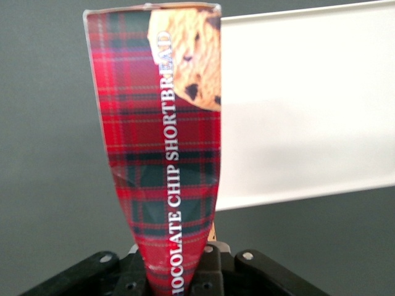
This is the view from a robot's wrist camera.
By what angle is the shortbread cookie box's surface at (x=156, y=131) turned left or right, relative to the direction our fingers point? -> right by 3 deg
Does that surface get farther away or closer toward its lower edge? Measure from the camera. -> farther away
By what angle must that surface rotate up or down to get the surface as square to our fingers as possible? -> turn it up by 4 deg
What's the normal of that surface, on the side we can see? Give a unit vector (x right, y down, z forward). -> x=0.04, y=0.22, z=-0.98
